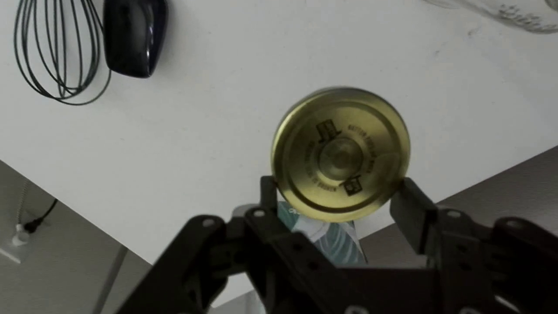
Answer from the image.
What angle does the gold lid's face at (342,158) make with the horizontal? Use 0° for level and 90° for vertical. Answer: 15°.
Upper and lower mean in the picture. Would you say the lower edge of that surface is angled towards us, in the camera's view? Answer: Nope.
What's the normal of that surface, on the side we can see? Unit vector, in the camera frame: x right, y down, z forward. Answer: x=-0.02, y=0.30, z=-0.95
